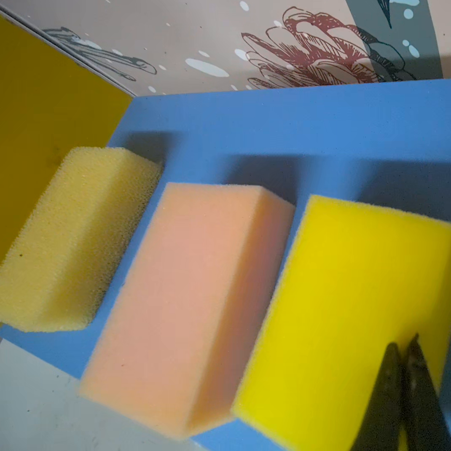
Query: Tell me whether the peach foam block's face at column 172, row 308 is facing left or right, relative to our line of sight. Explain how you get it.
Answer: Normal (right, down, forward): x=-0.72, y=-0.29, z=-0.64
Result: Left.
